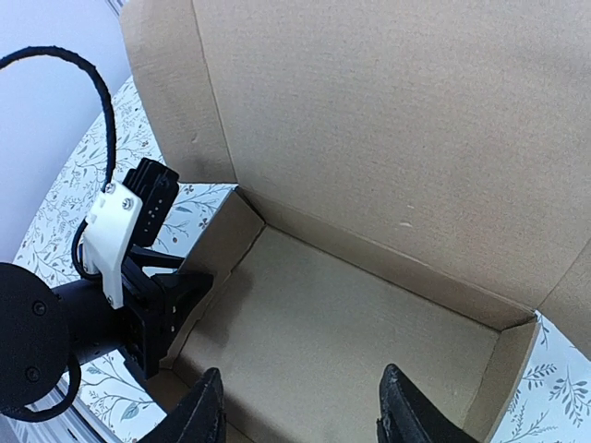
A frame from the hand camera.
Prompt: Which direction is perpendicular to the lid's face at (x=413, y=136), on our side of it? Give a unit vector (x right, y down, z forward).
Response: x=-0.59, y=0.61, z=-0.53

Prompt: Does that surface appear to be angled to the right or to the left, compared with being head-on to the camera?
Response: Left

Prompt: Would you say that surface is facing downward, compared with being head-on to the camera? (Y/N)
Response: Y

